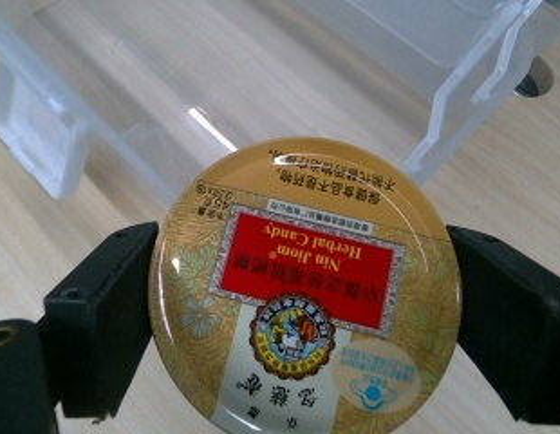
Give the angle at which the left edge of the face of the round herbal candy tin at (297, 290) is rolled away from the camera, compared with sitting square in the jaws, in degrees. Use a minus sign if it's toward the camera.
0
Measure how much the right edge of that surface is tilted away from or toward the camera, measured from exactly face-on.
Away by 5 degrees.
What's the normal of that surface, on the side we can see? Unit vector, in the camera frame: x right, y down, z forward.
[0.05, -0.21, -0.98]
